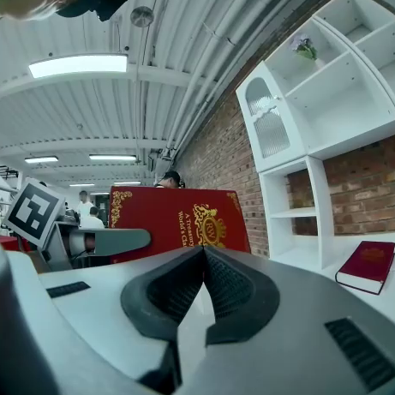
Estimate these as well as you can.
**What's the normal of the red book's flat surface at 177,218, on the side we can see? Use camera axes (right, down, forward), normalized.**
x=0.47, y=-0.30, z=-0.83

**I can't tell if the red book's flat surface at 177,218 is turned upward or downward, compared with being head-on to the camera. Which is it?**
up

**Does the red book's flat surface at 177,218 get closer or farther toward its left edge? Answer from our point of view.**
closer

